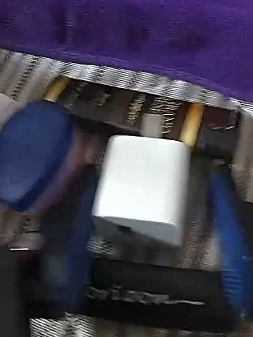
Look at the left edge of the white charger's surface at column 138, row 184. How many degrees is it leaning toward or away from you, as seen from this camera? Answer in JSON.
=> {"direction": "away", "degrees": 5}
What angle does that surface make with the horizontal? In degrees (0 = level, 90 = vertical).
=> 5 deg.
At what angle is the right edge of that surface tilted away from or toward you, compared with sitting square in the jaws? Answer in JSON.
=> {"direction": "toward", "degrees": 3}
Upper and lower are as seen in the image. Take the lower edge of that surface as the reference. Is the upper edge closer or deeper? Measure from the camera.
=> Deeper.
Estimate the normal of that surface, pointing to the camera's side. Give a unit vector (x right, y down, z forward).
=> (-0.12, -0.42, -0.90)
